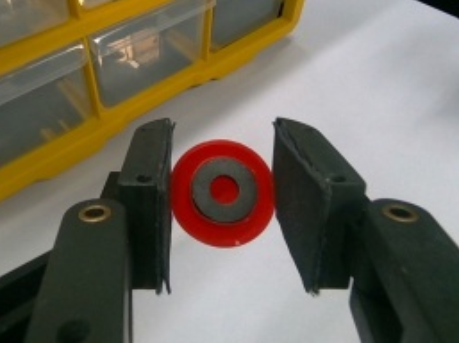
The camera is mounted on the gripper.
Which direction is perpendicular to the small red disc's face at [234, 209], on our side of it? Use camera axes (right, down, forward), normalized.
[0.11, -0.13, -0.99]
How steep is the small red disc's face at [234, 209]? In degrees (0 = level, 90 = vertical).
28°
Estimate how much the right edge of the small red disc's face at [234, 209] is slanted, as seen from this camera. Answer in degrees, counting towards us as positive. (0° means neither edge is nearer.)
-7
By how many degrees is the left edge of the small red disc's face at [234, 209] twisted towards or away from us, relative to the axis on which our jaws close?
0°
